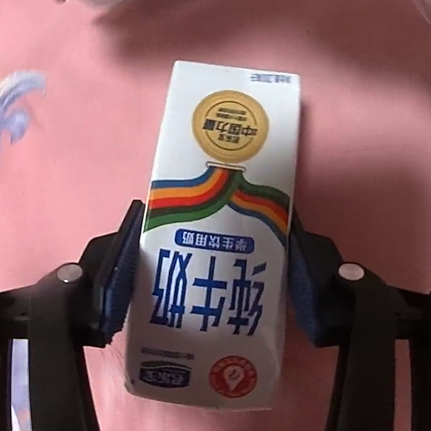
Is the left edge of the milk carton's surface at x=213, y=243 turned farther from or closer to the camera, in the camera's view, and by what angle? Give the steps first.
Normal (right, down, forward): x=0.03, y=-0.17, z=-0.99
Result: Closer to the camera by 1 deg
